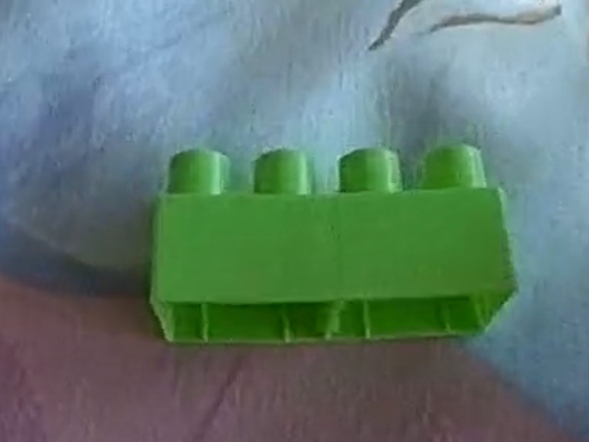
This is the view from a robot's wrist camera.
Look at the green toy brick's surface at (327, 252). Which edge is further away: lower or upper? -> the upper edge
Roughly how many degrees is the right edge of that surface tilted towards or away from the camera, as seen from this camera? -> away from the camera by 3 degrees
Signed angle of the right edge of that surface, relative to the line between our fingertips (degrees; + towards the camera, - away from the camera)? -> -4
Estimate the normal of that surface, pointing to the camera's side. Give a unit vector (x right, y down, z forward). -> x=0.02, y=-0.34, z=-0.94
